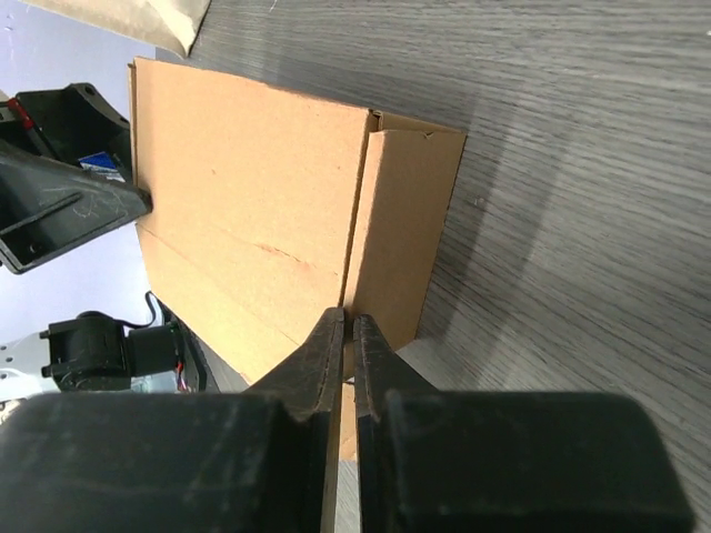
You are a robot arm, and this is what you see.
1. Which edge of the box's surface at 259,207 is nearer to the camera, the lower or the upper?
upper
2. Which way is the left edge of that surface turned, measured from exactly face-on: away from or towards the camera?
away
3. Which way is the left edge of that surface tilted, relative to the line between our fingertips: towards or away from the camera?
away
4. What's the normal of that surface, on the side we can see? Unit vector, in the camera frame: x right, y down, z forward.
[-0.70, 0.21, -0.68]
